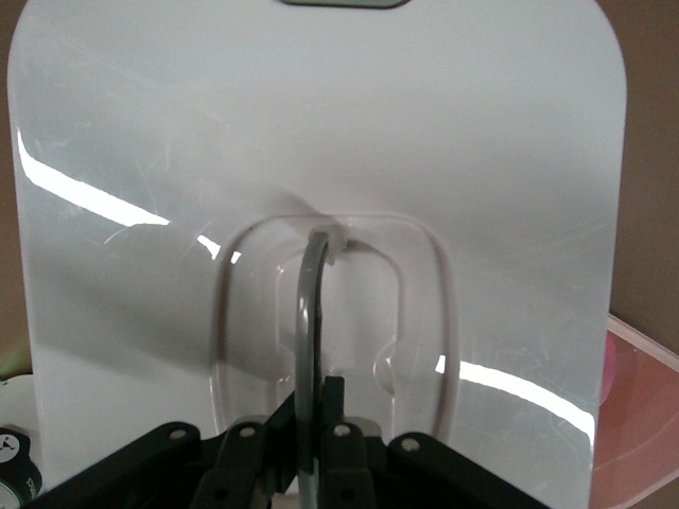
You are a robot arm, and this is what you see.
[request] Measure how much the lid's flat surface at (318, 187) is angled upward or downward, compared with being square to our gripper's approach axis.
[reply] downward by 6°
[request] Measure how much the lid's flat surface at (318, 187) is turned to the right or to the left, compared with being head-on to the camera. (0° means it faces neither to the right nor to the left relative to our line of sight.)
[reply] to the right by 1°
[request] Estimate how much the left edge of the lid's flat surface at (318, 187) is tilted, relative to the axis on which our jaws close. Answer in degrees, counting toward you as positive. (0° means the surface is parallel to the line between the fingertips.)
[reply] 4
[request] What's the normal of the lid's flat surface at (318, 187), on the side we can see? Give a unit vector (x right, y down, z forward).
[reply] x=0.06, y=0.19, z=-0.98
